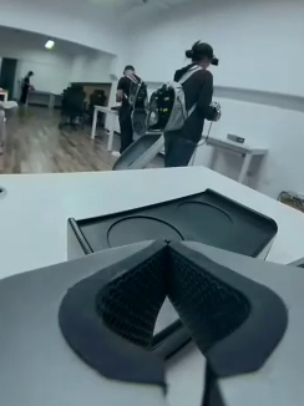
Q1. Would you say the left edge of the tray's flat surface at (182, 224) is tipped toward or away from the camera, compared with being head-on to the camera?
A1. toward the camera

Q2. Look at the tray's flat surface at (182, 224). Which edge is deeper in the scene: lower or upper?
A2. the upper edge

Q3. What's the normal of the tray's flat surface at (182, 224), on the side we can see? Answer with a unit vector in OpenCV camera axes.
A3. x=0.19, y=-0.85, z=-0.48

